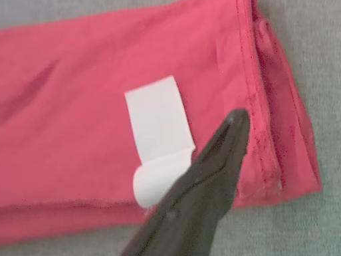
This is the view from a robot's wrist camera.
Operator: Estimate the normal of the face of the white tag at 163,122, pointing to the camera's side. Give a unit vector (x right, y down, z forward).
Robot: [-0.45, -0.22, -0.86]
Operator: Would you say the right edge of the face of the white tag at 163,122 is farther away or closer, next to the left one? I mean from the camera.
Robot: Closer
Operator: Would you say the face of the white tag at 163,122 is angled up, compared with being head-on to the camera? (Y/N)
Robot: Y
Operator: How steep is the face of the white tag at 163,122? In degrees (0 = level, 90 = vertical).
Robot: 3°
